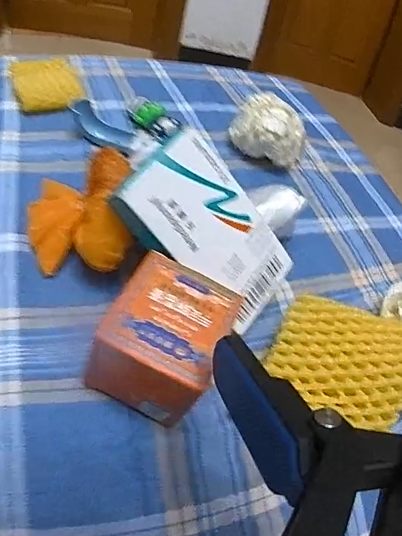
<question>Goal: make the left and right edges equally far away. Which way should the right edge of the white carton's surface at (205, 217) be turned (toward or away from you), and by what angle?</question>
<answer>Turn it toward me by 33 degrees.</answer>
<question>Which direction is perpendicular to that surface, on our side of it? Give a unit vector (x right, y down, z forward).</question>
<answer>[0.54, 0.05, -0.84]</answer>
